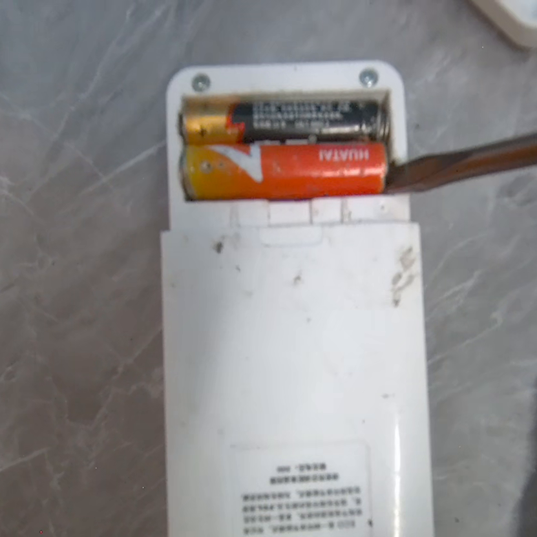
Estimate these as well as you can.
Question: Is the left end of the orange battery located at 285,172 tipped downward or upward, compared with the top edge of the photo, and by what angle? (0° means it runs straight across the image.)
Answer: 3 degrees down.

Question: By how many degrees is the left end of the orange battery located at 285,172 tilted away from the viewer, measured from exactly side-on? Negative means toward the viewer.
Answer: 4

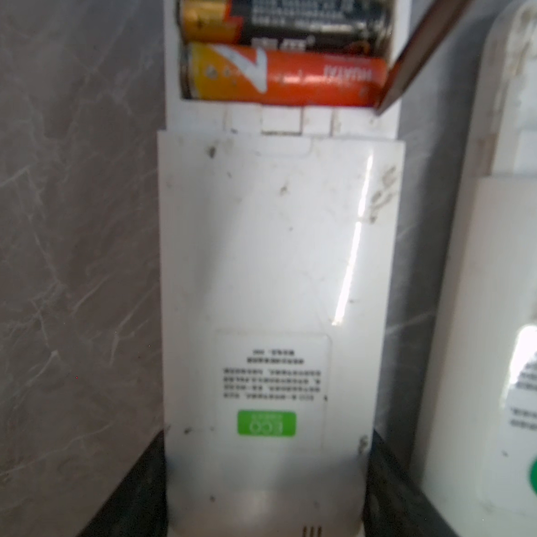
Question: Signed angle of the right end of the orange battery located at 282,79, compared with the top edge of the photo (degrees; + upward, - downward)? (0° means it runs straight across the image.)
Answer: -5

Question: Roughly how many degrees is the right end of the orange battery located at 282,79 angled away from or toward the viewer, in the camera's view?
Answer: 3 degrees away.

